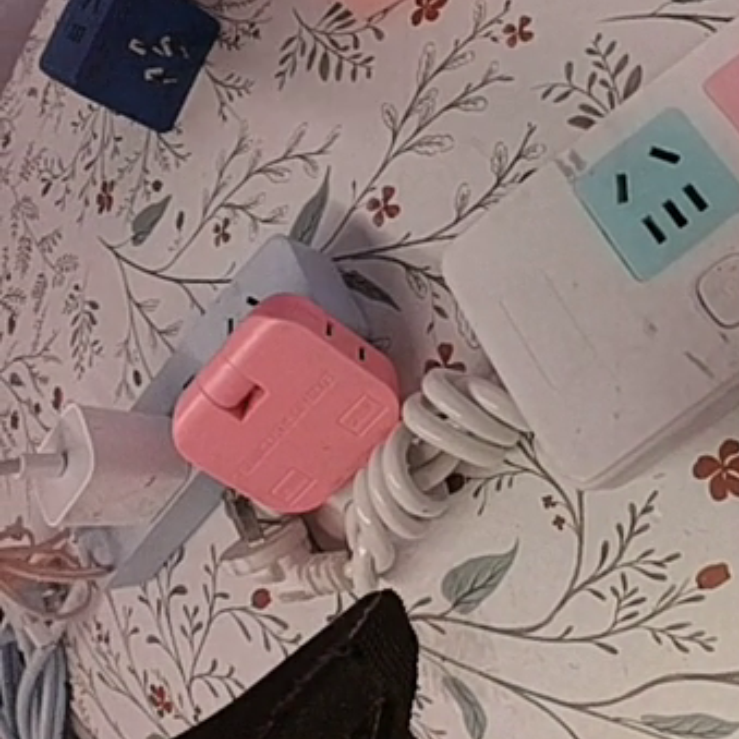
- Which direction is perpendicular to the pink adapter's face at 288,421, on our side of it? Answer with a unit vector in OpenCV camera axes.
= (0.03, 0.56, -0.83)
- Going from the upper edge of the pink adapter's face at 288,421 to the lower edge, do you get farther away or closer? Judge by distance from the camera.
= farther away
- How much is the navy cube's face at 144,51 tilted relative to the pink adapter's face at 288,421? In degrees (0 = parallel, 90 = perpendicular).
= 42°
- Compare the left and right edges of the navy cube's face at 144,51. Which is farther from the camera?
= the right edge
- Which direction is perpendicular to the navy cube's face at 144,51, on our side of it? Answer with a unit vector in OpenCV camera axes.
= (0.69, 0.42, -0.59)
